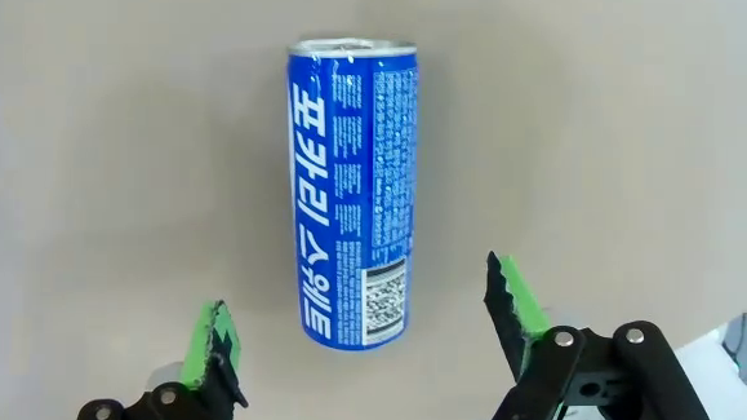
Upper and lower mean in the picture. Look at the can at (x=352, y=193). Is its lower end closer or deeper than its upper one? deeper
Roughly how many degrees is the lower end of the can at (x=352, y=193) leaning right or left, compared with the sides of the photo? right by 3°
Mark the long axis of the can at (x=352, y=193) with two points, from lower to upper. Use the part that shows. (x=360, y=349) and (x=343, y=38)
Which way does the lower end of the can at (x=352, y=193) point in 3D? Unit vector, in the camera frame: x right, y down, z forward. [0.03, 0.89, 0.45]
